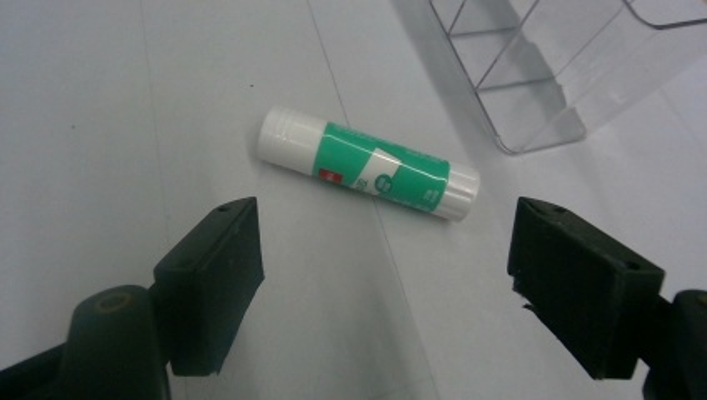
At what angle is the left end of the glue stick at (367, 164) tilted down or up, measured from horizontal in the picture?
up by 18 deg
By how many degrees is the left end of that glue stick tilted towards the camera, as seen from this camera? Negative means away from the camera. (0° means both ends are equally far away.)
2
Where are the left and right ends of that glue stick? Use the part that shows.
(261, 130) and (474, 198)
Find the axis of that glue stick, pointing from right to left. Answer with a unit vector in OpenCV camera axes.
x=-0.95, y=-0.30, z=-0.02
